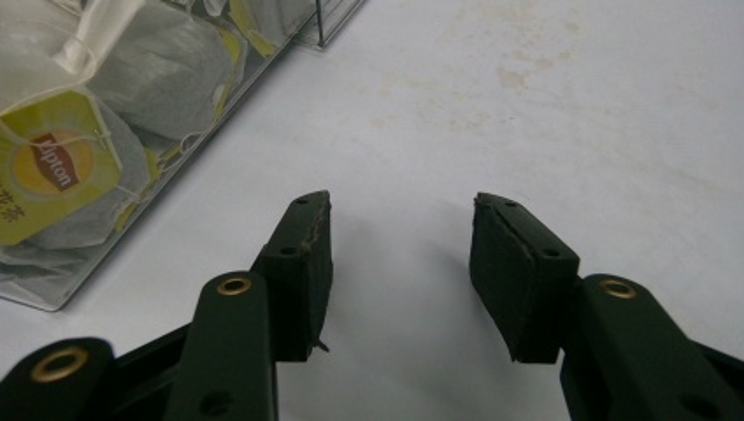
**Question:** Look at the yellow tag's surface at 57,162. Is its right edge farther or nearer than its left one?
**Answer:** Farther.

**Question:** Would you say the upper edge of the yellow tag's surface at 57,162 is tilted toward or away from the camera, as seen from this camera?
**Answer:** Toward.

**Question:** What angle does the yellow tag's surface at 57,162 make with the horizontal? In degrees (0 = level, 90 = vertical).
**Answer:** 88°.

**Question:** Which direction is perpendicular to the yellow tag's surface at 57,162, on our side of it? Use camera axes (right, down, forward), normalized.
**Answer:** x=0.89, y=0.39, z=-0.25

